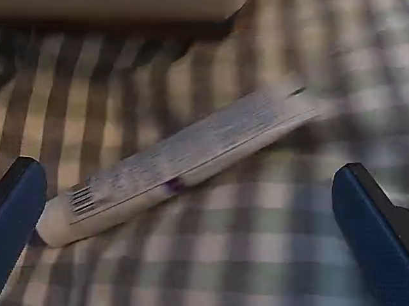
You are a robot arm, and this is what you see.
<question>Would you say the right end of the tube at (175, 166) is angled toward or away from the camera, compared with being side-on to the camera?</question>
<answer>toward</answer>
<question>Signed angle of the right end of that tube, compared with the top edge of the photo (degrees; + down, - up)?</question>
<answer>-27</answer>
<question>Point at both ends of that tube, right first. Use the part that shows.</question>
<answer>(313, 89) and (34, 233)</answer>
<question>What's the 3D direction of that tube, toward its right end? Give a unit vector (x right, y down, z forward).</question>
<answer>[0.87, -0.47, -0.16]</answer>
